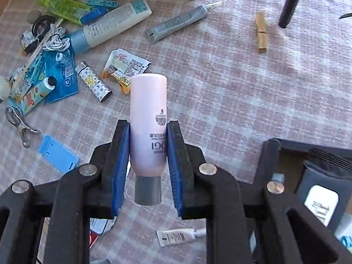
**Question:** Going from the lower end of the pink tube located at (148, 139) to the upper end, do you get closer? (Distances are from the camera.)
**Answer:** yes

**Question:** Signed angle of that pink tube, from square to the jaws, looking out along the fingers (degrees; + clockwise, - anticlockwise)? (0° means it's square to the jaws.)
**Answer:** 1

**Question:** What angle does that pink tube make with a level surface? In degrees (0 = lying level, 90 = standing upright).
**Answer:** 11°

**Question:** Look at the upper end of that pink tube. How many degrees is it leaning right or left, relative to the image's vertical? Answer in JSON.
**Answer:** {"direction": "right", "degrees": 1}

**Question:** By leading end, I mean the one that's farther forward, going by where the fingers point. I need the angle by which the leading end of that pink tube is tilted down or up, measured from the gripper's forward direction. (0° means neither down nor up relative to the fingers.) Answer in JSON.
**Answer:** {"direction": "up", "degrees": 65}

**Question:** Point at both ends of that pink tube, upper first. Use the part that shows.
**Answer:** (149, 72) and (147, 205)

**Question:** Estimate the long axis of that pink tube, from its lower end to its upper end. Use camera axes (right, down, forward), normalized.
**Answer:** (0.01, -0.99, -0.10)

